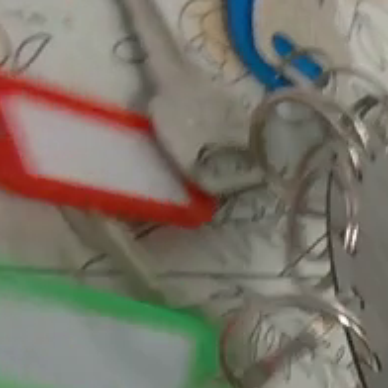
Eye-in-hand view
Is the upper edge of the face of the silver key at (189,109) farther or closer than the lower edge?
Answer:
Farther
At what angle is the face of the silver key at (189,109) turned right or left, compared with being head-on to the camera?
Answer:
Right by 29°
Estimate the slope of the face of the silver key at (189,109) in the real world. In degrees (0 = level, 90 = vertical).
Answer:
1°
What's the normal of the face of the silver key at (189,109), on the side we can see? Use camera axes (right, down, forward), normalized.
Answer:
x=0.45, y=-0.29, z=-0.84
